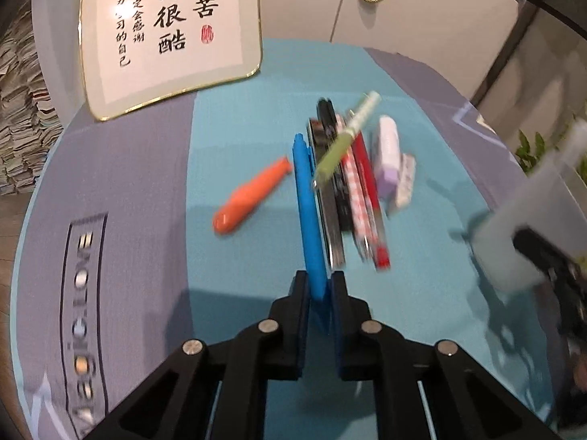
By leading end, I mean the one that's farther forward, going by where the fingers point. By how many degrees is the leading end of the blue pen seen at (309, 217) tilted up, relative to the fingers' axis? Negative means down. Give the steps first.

Ends: upper (299, 133); lower (320, 301)
Axis, lower to upper (right, down, forward): [-0.08, -0.87, 0.50]
Fingers: [0.10, -0.28, 0.96]
Result: 45

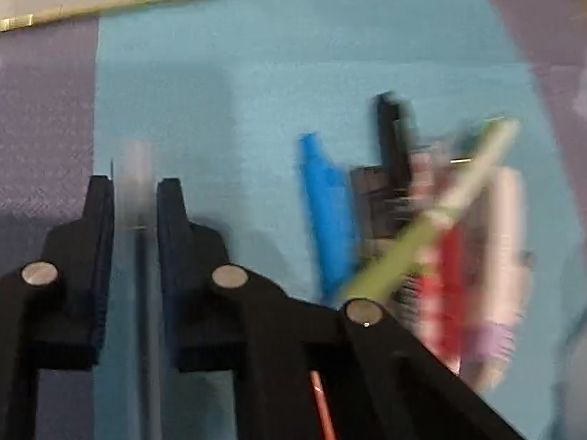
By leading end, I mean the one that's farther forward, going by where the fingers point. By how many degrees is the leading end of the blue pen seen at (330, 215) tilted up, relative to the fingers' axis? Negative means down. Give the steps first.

Ends: upper (312, 133); lower (343, 297)
Axis, lower to upper (right, down, forward): [-0.17, -0.95, 0.26]
Fingers: [-0.32, -0.54, 0.77]
Result: 39

